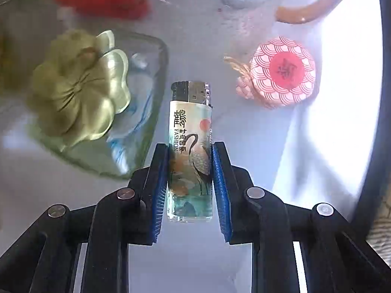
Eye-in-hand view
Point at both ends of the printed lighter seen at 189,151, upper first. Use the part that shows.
191,81 and 187,221
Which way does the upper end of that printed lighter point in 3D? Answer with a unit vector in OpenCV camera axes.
[0.02, -1.00, 0.02]
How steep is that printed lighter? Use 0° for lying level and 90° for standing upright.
9°
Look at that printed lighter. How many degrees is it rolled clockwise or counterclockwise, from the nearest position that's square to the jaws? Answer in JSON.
{"direction": "clockwise", "degrees": 2}
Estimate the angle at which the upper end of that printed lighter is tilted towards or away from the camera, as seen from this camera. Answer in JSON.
{"direction": "none", "degrees": 0}
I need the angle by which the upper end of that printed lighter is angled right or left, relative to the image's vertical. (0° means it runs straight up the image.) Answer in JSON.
{"direction": "right", "degrees": 1}
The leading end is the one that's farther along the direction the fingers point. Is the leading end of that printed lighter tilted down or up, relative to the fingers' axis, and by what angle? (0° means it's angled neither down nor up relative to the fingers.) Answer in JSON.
{"direction": "up", "degrees": 60}
